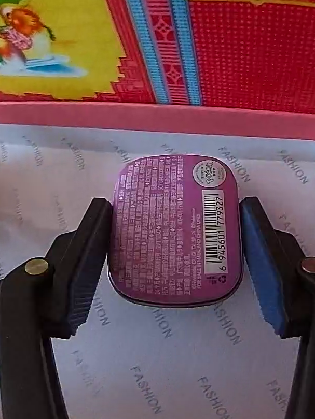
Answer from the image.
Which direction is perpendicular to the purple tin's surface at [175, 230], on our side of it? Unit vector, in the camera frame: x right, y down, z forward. x=-0.11, y=-0.38, z=-0.92
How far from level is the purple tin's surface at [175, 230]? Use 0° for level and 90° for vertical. 5 deg
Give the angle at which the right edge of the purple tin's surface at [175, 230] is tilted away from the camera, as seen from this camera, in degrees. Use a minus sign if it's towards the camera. -4
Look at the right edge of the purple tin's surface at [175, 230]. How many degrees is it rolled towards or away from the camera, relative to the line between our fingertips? Towards the camera by 3 deg
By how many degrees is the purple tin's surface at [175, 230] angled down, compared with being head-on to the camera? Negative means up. -19
